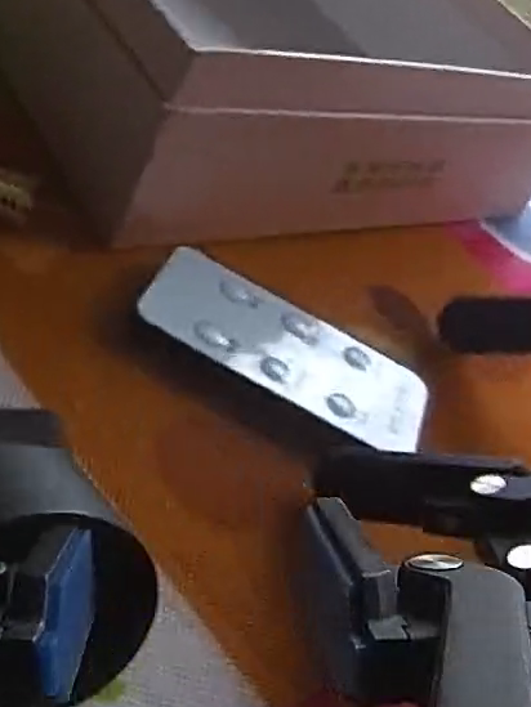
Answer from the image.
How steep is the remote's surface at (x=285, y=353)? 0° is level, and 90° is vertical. 1 degree.
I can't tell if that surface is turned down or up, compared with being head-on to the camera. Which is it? Up.
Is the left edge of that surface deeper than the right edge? No.
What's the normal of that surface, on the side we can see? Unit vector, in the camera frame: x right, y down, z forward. (0.41, -0.65, -0.64)
